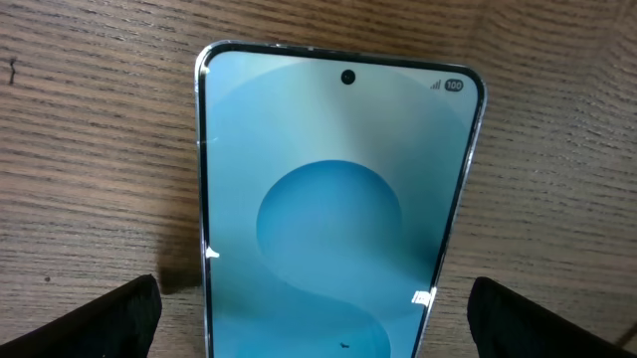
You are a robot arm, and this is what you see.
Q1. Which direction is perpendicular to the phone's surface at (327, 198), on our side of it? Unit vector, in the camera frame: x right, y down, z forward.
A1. x=0.09, y=0.35, z=-0.93

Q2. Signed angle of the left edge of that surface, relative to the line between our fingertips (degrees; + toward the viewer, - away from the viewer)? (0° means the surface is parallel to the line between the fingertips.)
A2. 5

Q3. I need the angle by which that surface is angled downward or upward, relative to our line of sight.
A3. down by 24 degrees

